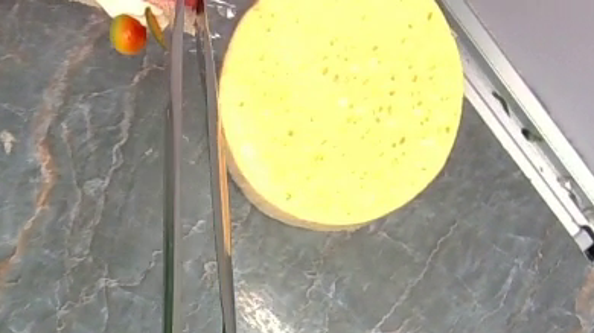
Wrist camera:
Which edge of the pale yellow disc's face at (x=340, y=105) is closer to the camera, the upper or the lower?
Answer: lower
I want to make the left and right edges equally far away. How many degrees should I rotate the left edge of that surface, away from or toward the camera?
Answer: turn it 12 deg away from the camera
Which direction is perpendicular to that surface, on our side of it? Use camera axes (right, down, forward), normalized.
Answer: [0.14, -0.15, -0.98]
